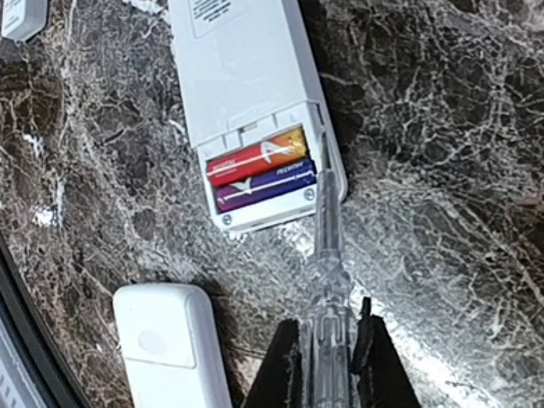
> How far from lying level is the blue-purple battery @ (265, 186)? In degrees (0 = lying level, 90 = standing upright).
3°
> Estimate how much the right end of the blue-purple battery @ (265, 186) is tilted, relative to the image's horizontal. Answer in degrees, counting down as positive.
-18
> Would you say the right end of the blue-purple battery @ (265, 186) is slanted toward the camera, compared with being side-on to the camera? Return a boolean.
true
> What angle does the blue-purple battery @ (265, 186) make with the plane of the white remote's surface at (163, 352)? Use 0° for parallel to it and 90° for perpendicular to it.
2°
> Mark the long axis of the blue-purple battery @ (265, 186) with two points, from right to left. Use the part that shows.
(315, 169) and (215, 202)
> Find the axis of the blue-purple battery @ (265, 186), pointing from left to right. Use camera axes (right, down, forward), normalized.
x=0.83, y=-0.26, z=-0.50
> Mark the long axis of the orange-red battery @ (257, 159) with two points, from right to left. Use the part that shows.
(307, 140) and (208, 177)
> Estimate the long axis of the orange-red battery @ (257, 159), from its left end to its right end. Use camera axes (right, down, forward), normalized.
x=0.82, y=-0.27, z=-0.51
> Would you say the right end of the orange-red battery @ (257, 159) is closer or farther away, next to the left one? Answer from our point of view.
closer
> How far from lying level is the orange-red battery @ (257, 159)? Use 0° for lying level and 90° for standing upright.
2°
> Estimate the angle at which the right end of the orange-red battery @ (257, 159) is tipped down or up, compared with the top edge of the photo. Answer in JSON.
{"direction": "up", "degrees": 21}
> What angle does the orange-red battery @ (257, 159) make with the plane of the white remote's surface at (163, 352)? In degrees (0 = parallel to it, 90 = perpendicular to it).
1°
